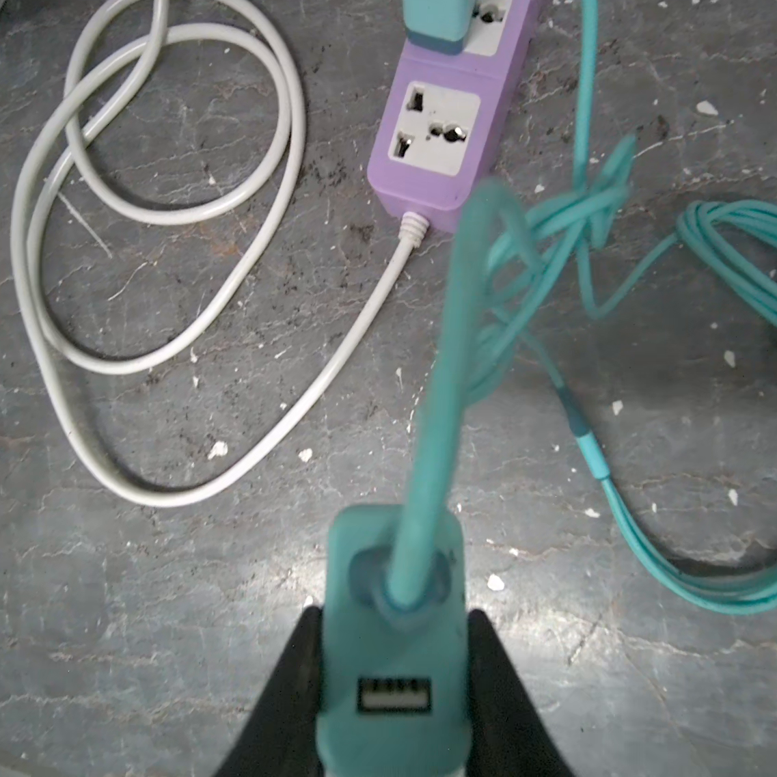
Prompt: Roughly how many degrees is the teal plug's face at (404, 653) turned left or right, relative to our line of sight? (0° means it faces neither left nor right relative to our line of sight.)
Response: Right by 4°

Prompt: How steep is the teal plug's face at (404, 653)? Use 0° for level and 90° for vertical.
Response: 24°

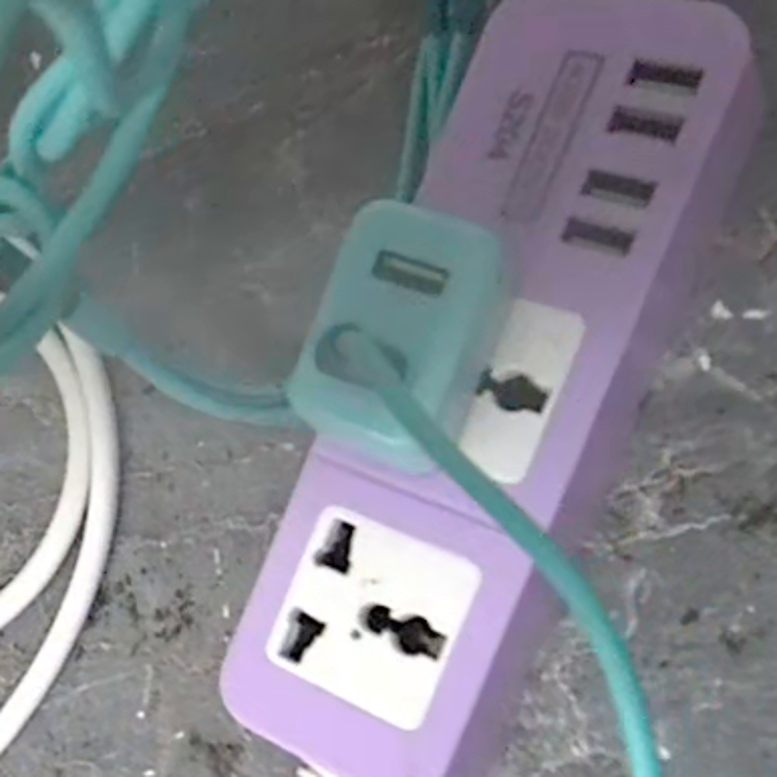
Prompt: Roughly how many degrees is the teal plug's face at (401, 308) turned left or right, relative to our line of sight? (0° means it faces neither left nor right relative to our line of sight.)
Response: Left by 6°

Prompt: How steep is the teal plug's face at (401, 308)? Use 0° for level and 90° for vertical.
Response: 10°

